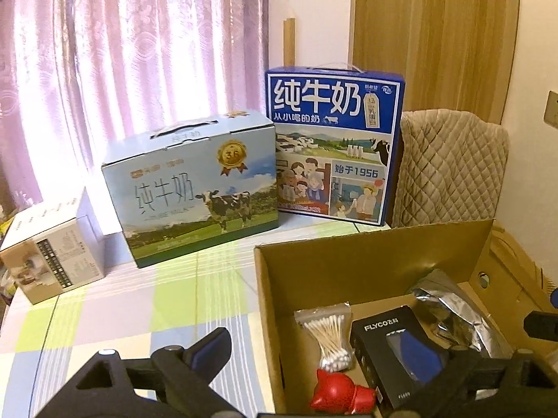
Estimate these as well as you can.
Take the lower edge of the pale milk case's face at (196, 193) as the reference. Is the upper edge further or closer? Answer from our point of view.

Closer

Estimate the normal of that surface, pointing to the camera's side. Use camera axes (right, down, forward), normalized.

[0.36, 0.49, -0.80]

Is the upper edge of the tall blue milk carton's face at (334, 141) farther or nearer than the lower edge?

Nearer

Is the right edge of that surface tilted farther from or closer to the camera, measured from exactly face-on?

Closer to the camera

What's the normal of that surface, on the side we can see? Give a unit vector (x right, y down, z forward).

[-0.32, 0.51, -0.80]

